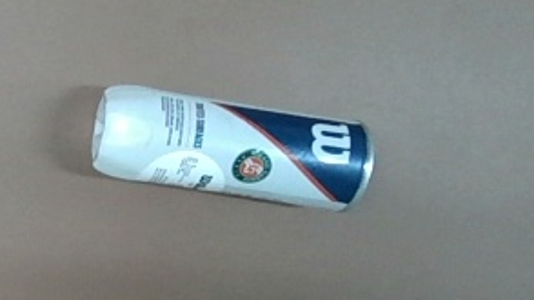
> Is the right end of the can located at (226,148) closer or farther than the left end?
farther
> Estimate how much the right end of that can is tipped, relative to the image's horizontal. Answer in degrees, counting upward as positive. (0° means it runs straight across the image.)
-10
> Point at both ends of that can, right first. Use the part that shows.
(371,174) and (94,125)
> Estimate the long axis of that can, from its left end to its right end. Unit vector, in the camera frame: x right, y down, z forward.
x=0.93, y=0.18, z=0.33
